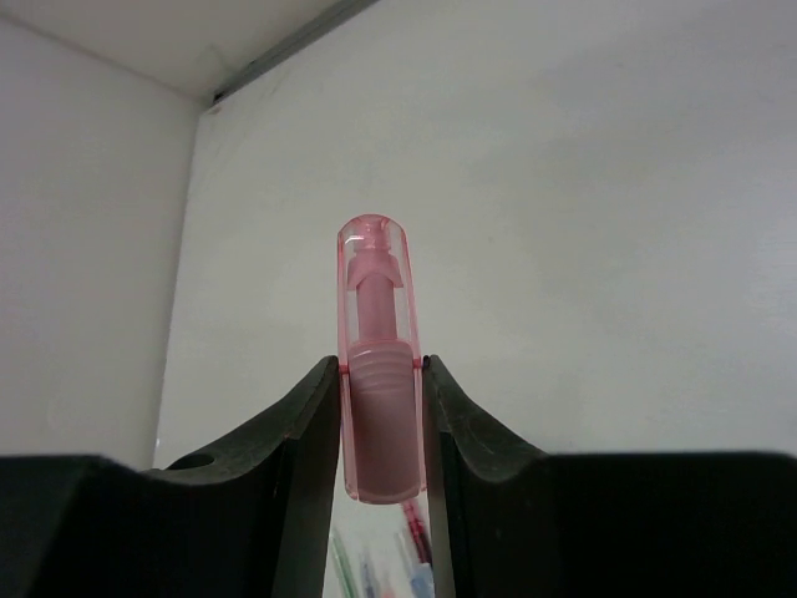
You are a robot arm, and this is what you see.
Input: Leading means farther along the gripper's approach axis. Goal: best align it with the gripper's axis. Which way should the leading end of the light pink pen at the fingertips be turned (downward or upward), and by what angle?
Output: turn it down by 29°
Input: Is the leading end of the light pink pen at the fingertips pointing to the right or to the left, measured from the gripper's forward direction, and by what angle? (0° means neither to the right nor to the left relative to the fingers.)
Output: left by 2°
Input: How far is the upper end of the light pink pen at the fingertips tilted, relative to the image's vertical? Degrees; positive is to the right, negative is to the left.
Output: -2
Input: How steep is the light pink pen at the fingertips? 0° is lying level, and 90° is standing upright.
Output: 1°
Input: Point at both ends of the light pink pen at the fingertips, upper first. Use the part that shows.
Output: [372, 214] and [382, 504]
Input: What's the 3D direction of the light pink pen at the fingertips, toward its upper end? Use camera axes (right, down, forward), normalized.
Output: x=-0.04, y=-0.98, z=0.20
